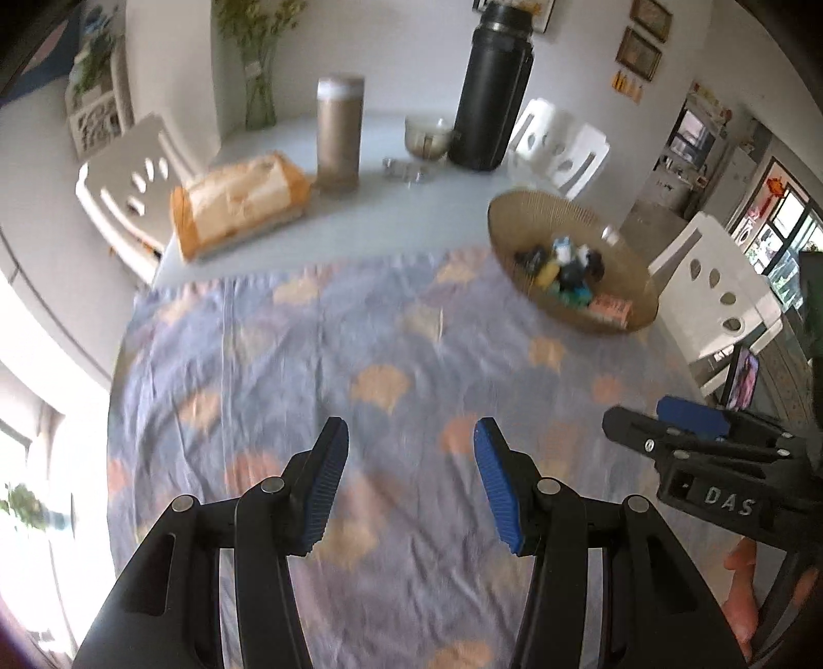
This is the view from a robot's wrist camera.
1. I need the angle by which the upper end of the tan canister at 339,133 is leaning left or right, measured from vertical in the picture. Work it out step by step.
Ends: upper 344,75; lower 336,192
Result: right by 4°
